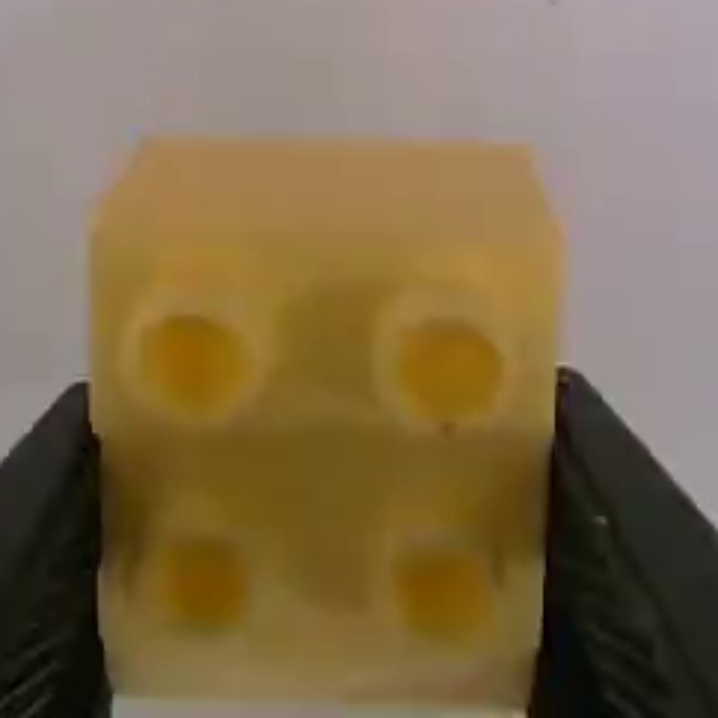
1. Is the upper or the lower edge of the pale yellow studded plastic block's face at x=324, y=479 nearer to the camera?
the upper edge
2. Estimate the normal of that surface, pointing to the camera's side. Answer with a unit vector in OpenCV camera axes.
(0.02, 0.39, -0.92)
